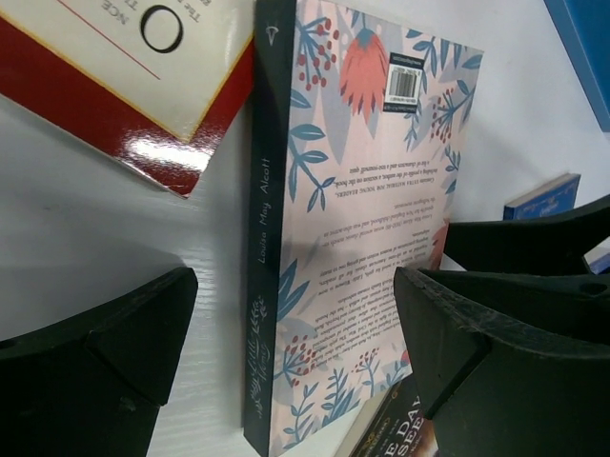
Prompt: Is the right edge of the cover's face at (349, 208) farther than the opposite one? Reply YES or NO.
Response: YES

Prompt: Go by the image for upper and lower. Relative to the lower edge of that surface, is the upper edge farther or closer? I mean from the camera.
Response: Closer

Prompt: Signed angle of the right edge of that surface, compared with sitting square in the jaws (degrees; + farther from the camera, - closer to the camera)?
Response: 41

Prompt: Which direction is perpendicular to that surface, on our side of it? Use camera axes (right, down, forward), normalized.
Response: [0.65, 0.29, -0.70]

